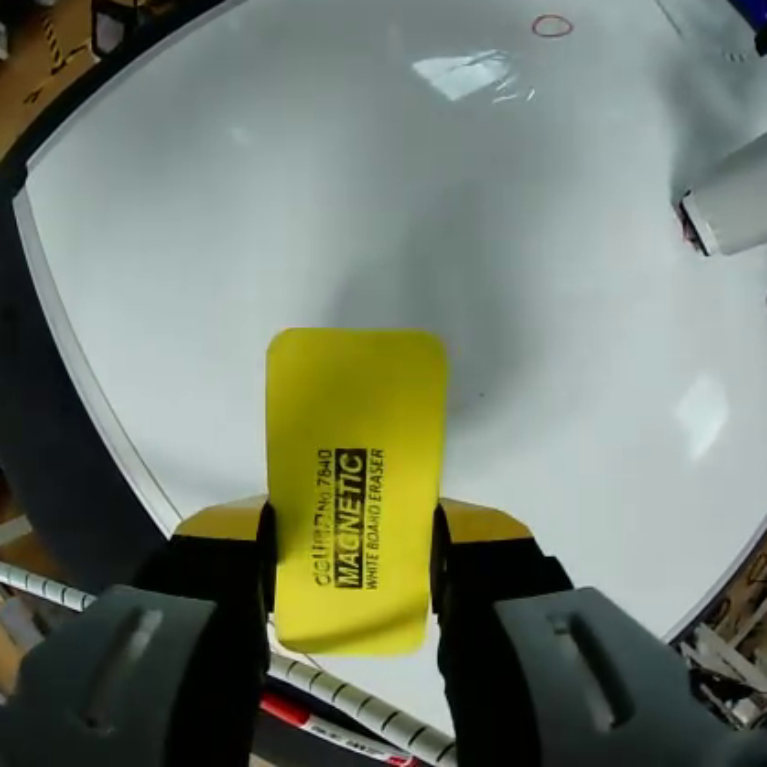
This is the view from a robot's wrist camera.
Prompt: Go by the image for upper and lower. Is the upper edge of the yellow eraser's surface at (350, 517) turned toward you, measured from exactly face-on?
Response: Yes

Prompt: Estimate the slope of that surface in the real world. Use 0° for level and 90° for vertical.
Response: 2 deg

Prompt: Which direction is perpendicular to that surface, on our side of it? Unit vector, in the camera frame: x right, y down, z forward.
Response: x=0.05, y=0.09, z=-0.99

